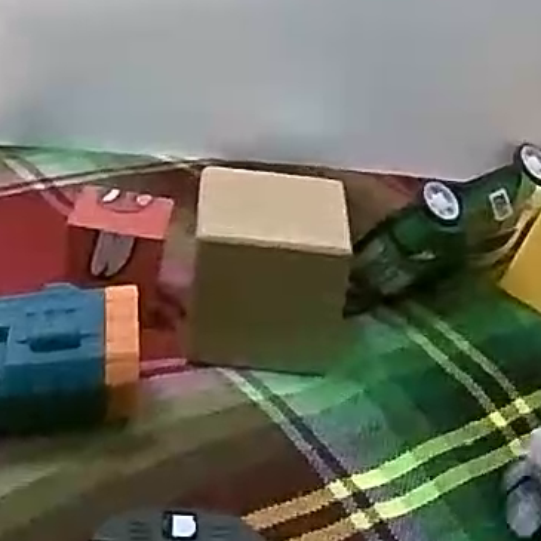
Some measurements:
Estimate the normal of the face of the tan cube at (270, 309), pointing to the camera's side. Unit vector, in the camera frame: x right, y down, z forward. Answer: [0.05, 0.47, -0.88]
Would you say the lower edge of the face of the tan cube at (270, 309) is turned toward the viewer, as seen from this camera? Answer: no
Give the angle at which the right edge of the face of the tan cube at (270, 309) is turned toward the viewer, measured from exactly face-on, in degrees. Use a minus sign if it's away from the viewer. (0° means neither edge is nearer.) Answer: -3
